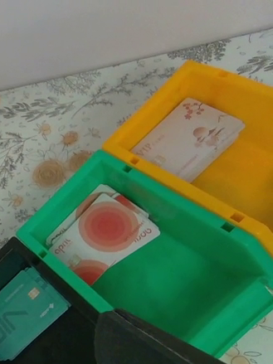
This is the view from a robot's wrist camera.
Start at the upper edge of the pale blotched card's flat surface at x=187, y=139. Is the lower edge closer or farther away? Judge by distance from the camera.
Closer
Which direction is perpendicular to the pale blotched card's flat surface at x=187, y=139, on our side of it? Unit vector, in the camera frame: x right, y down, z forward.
[0.00, -0.41, -0.91]
